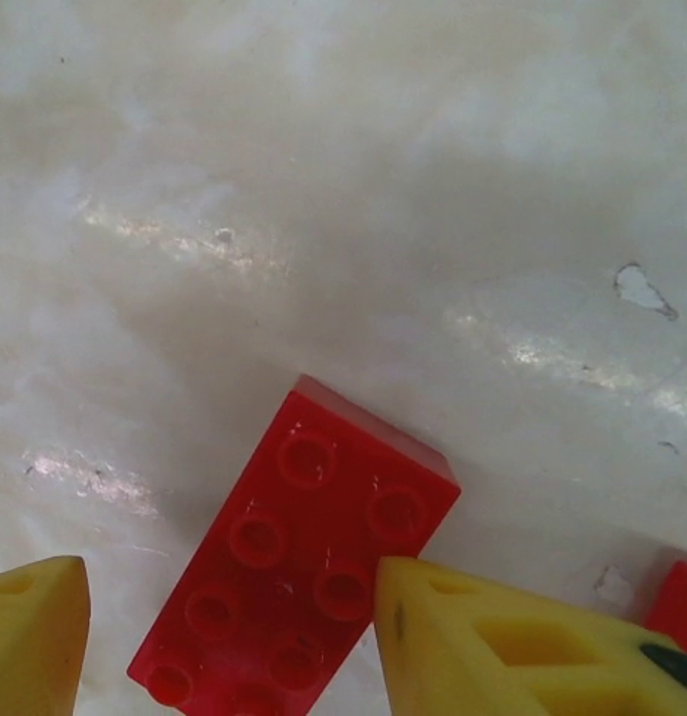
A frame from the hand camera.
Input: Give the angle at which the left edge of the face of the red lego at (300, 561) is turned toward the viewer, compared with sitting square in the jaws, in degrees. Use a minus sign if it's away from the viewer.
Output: -11
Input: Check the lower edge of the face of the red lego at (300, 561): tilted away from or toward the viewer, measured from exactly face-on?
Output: away from the viewer
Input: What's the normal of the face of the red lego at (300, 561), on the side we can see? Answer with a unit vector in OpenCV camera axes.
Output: x=0.01, y=0.14, z=-0.99
